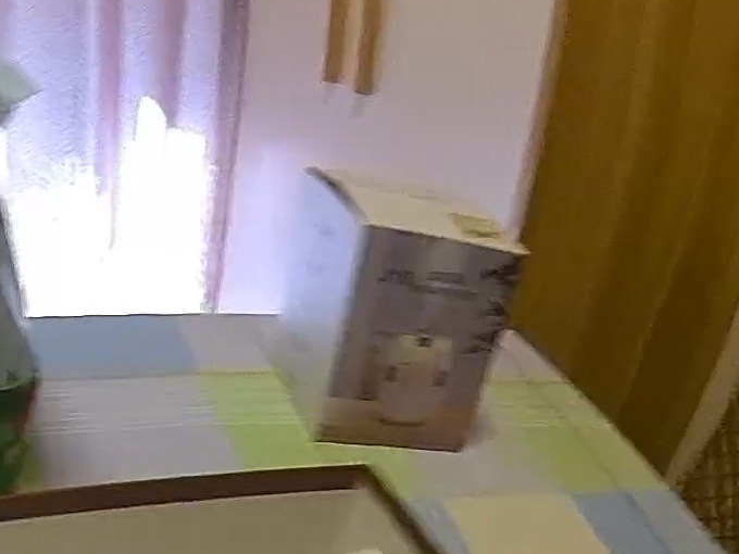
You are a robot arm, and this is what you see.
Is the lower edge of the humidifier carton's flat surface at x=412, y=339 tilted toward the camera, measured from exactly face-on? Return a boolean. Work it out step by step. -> Normal (right, down, forward): (0.34, 0.40, -0.85)
Result: False
